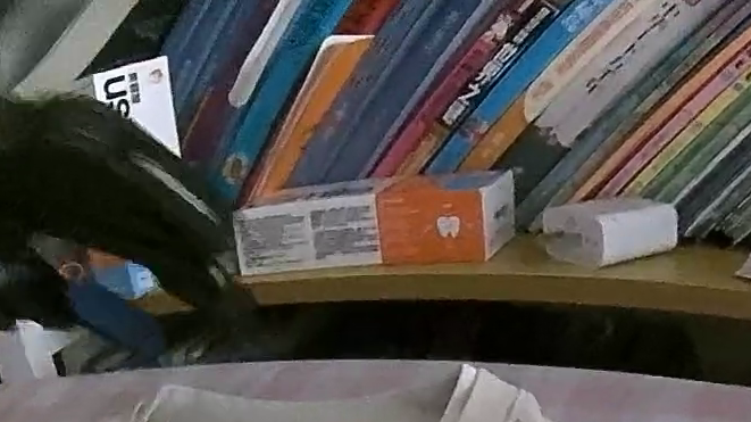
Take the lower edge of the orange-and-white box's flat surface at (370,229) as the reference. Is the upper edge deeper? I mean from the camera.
no

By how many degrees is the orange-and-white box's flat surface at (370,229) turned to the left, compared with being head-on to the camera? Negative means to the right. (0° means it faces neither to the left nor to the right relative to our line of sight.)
24

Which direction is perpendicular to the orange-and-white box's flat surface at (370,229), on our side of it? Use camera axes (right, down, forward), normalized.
[-0.40, 0.13, -0.91]

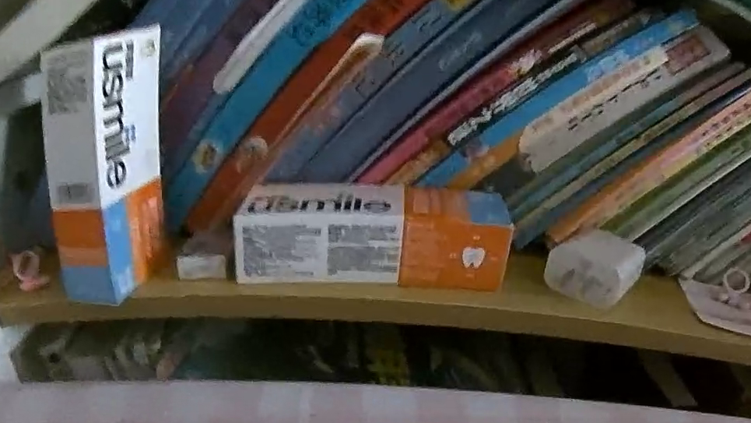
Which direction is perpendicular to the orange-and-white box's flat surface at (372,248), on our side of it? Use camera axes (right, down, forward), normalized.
[-0.02, 0.26, -0.97]

